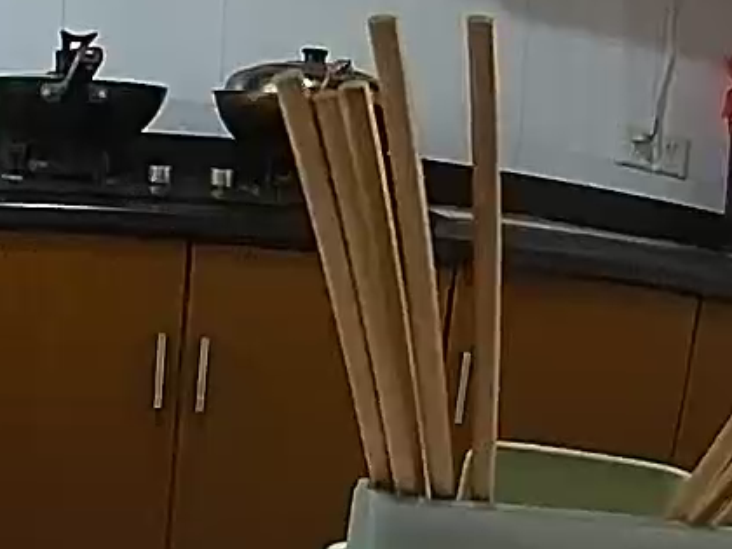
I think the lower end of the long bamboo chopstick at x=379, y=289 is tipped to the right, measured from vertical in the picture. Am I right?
yes
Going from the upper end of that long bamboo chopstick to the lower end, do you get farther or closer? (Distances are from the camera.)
farther
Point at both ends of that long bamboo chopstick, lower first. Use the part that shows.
x=411, y=496 and x=338, y=84
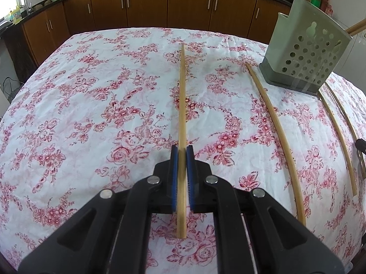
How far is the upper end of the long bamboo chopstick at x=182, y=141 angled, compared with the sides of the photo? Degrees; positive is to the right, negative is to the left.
0
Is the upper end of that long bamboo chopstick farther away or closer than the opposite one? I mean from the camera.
farther away
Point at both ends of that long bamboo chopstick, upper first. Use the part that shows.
x=182, y=43 and x=181, y=238
